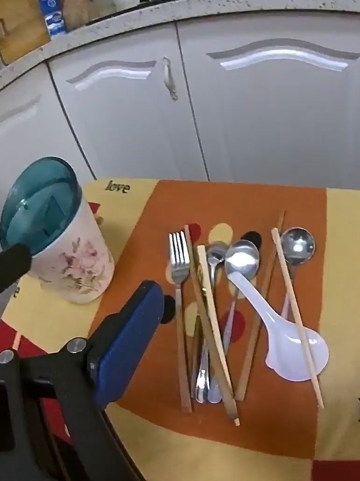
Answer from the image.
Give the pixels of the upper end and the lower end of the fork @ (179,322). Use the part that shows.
(180,230) and (186,412)

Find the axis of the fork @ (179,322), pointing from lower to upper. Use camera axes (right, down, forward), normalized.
[0.03, -0.77, 0.64]

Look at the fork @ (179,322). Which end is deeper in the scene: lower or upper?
the upper end

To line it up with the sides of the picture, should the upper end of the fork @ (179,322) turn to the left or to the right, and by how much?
turn it 2° to the right

